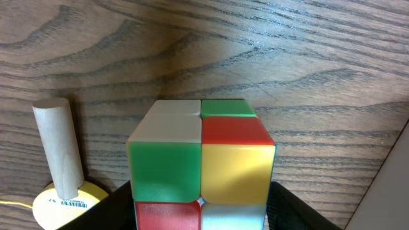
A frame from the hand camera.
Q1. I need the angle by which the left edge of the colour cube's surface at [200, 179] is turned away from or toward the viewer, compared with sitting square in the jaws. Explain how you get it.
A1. Normal (right, down, forward): x=0.01, y=0.31, z=-0.95
Line between the fingertips: x=1.00, y=0.01, z=0.00
Result: toward by 1°

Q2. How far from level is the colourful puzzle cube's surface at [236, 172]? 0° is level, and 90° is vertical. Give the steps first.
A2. Normal (right, down, forward): x=-0.01, y=0.30, z=-0.95
Up: x=-0.01, y=0.34, z=-0.94
Result: 2°

